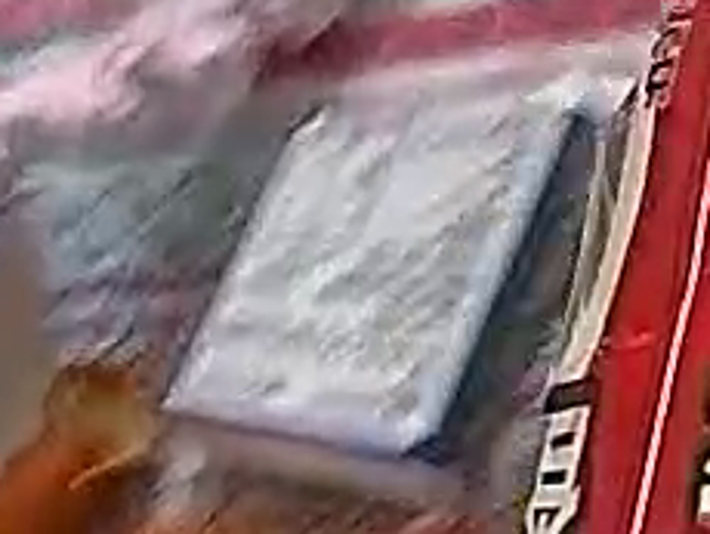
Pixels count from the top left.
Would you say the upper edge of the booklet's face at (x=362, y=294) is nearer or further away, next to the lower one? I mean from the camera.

further away

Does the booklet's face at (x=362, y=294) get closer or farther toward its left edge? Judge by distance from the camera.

farther

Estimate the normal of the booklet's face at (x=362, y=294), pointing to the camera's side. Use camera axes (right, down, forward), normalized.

[-0.76, -0.47, -0.45]

